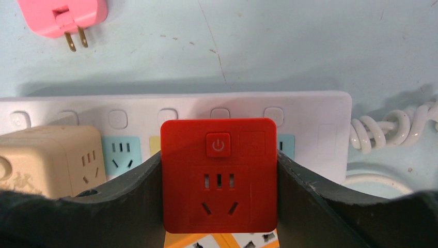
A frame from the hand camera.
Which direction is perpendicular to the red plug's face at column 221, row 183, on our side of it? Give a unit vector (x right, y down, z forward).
[-0.03, 0.02, -1.00]
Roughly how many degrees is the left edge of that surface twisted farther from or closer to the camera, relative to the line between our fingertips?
1° farther.
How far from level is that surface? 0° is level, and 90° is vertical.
9°.
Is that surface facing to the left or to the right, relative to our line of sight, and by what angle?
1° left.
